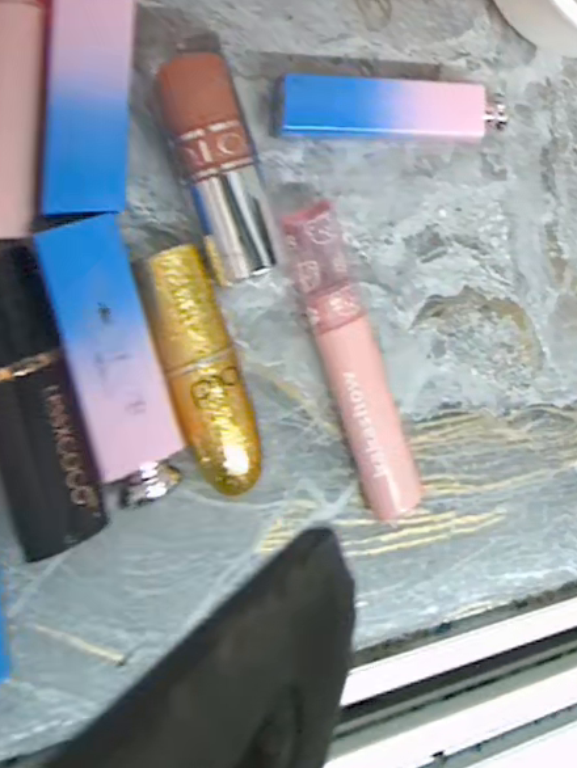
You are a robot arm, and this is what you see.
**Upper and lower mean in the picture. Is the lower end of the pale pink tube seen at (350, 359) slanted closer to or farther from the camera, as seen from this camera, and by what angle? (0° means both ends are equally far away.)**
8° farther from the camera.

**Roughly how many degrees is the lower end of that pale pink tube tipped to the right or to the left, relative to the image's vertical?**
18° to the right.

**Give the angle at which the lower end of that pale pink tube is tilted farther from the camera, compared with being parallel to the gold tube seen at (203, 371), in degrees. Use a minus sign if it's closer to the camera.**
2

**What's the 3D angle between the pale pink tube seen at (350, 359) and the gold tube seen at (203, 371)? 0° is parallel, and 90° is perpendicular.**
2°.

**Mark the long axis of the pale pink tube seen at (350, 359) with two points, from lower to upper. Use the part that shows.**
(400, 516) and (301, 208)

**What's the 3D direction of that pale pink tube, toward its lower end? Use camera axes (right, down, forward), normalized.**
x=0.36, y=0.93, z=0.13

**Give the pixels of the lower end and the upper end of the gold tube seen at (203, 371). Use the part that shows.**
(241, 494) and (165, 250)

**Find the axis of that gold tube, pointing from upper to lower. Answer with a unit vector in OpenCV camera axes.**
x=0.35, y=0.93, z=0.10

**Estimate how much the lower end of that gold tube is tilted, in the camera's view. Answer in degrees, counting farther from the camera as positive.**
3

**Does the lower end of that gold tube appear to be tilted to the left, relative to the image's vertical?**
Nope.

